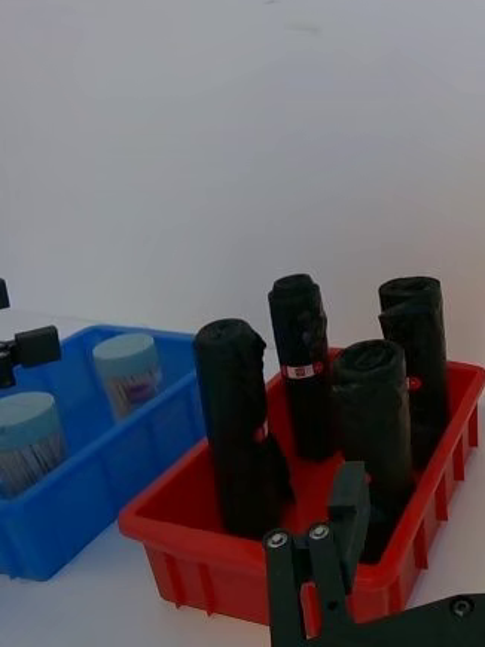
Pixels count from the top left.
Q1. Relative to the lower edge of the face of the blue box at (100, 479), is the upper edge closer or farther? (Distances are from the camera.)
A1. closer

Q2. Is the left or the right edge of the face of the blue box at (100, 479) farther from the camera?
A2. right

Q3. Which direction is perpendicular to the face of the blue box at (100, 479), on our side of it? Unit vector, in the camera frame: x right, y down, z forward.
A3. [0.83, 0.18, -0.53]

